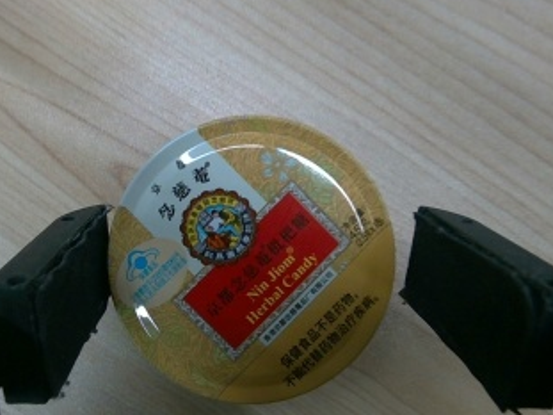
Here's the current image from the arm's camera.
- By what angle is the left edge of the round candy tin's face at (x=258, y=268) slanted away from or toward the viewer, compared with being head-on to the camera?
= 5° toward the viewer
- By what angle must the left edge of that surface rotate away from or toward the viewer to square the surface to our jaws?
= 0°
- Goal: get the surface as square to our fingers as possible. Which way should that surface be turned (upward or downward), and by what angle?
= turn it 17° downward
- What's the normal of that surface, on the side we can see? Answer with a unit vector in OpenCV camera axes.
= [0.13, 0.03, -0.99]
